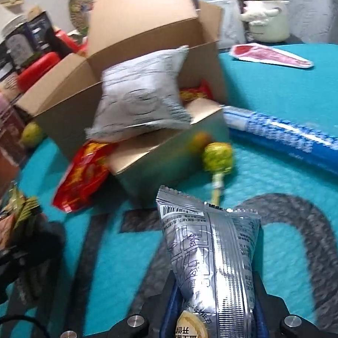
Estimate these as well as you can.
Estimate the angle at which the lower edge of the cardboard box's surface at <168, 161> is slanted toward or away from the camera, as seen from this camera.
27° away
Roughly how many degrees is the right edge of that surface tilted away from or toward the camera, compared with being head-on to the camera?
29° away
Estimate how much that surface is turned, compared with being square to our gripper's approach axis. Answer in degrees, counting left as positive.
-40
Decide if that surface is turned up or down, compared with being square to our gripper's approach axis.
Down
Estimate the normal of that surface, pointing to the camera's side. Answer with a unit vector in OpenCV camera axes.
[0.45, 0.43, -0.78]
